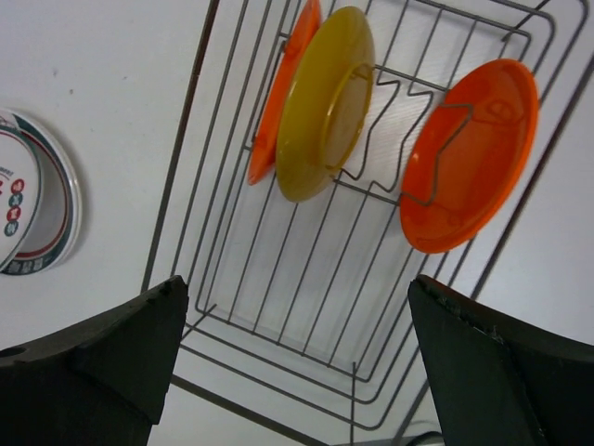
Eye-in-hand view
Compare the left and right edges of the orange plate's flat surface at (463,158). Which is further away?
The left edge.

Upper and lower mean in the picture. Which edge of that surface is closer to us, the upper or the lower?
The lower edge.

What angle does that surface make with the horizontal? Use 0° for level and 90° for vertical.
71 degrees.

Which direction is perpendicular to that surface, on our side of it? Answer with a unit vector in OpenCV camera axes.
(-0.93, -0.30, -0.21)

